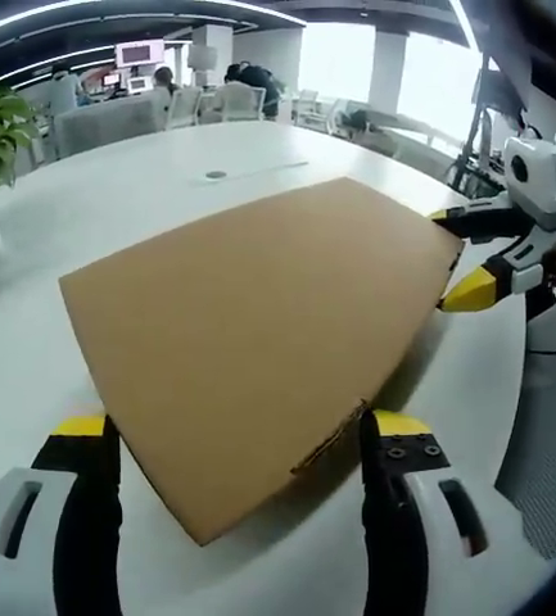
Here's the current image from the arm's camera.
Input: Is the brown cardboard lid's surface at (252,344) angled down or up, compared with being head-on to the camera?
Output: Up
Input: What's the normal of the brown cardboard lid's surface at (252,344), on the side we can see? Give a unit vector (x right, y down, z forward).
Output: [0.15, -0.67, -0.73]
